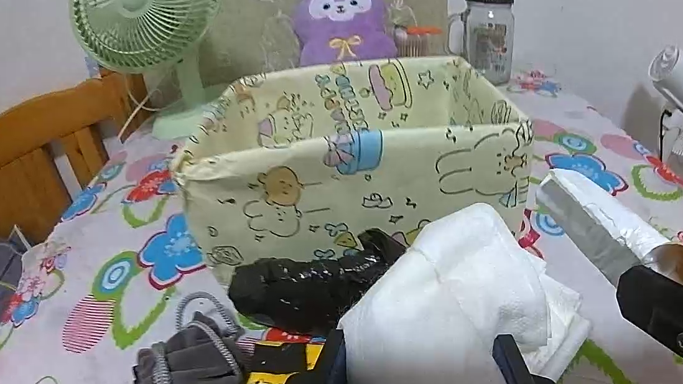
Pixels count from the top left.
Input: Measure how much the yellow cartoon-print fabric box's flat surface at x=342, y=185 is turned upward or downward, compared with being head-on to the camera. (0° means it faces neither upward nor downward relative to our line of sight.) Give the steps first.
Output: Normal (right, down, forward): x=0.04, y=0.55, z=-0.83
Result: downward by 32°
